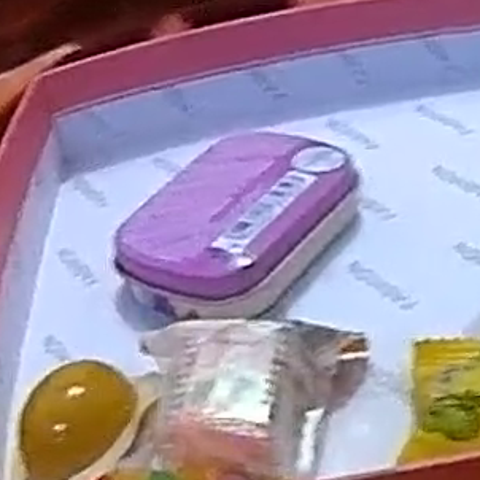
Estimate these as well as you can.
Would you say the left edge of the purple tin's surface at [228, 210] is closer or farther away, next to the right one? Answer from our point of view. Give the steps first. Normal (right, down, forward): (-0.21, -0.78, -0.59)
Result: farther away
